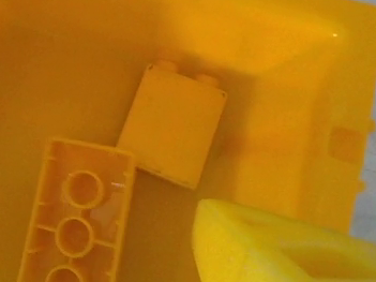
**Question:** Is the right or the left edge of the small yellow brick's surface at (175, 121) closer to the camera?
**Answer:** the left edge

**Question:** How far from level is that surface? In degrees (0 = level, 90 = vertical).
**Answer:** 2 deg

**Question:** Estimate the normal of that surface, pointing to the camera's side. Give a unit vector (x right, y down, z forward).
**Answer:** x=0.20, y=-0.06, z=-0.98

